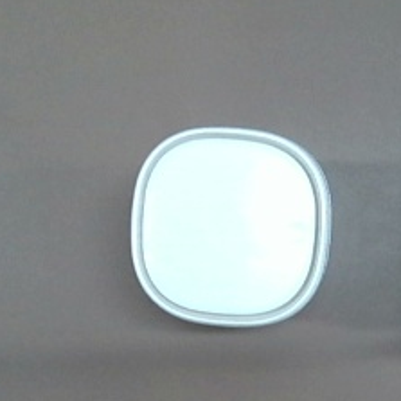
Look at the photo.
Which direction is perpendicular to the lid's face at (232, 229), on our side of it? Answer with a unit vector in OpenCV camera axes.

x=-0.15, y=-0.09, z=-0.98

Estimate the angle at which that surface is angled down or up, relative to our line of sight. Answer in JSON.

{"direction": "up", "degrees": 3}

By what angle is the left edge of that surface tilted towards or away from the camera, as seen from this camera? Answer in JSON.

{"direction": "away", "degrees": 6}

